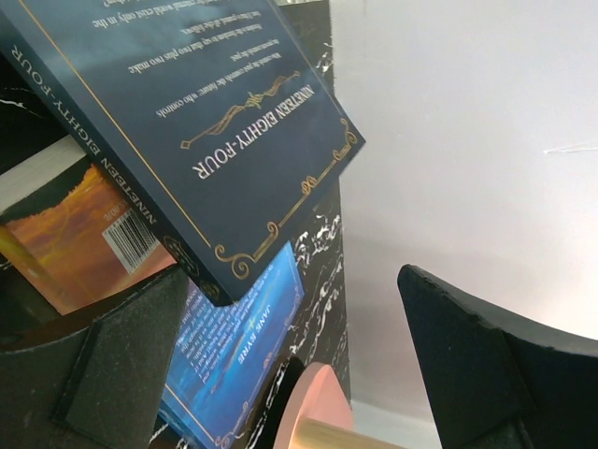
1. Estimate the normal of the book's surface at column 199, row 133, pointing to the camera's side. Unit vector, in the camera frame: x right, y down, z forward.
(0.71, -0.24, -0.66)
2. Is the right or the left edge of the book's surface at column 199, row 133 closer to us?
Left.
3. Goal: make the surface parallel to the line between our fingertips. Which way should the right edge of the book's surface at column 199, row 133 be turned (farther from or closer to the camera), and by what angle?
Turn it 45 degrees closer to the camera.
